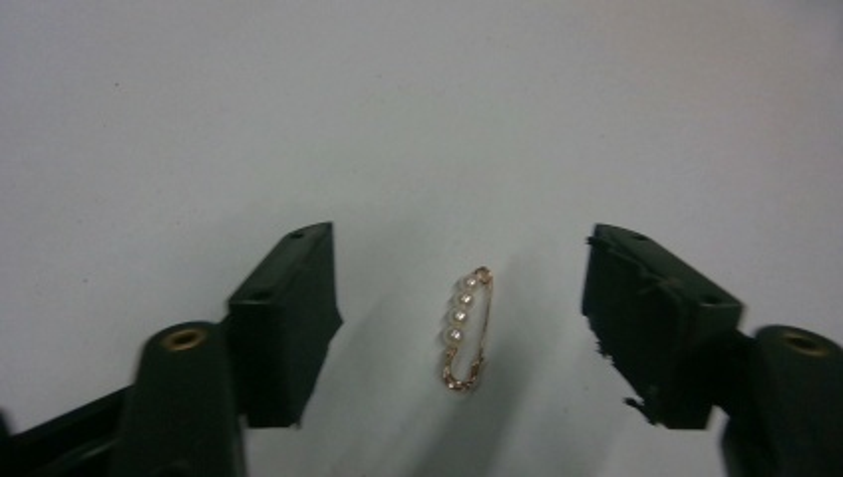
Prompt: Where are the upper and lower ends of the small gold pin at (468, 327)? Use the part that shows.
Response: (479, 266) and (457, 391)

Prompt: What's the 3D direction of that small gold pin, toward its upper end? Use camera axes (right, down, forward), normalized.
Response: x=0.22, y=-0.81, z=0.55

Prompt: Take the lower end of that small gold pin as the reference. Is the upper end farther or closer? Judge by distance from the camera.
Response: farther

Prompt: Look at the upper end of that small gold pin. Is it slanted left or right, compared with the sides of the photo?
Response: right

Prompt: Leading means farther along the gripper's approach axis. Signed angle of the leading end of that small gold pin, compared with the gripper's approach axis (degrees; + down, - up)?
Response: -38

